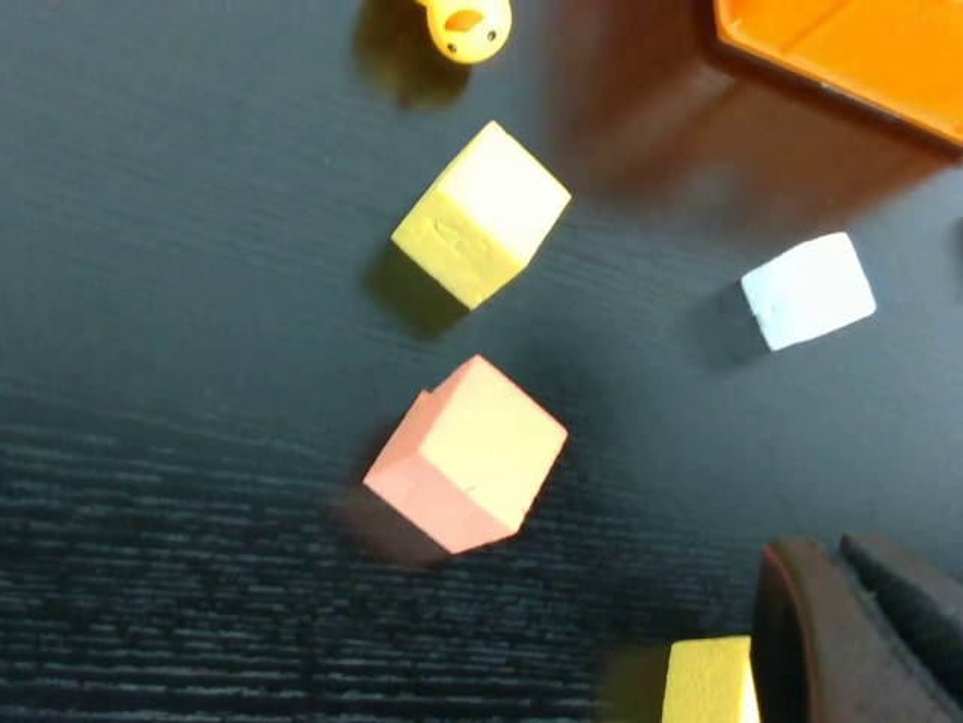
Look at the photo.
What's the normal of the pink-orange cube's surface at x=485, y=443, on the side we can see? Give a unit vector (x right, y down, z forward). (0.44, -0.32, -0.84)
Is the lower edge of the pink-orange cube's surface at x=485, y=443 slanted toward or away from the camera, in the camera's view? toward
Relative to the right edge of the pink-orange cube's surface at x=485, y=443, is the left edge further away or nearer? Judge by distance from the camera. nearer
